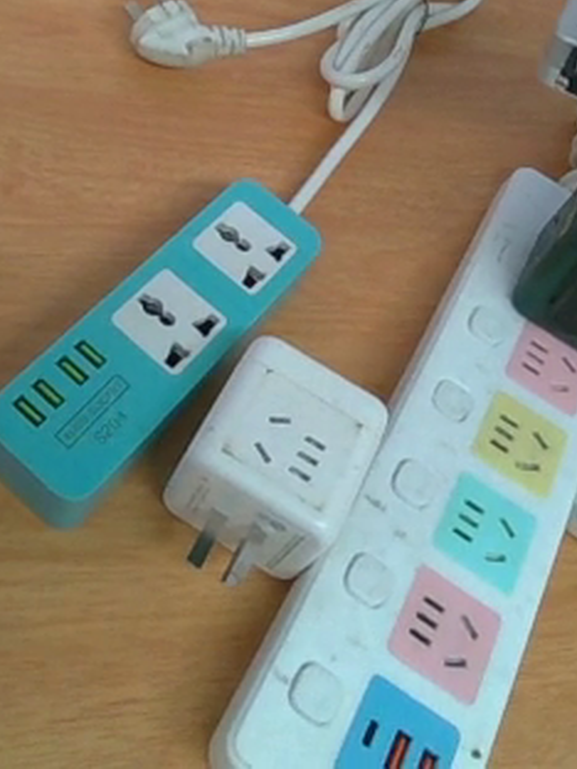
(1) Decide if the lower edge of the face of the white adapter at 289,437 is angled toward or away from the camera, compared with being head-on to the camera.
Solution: toward
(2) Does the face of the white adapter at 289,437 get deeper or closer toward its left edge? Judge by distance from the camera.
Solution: closer
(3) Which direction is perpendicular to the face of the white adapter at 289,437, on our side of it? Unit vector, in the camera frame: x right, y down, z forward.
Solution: (0.30, -0.40, -0.87)
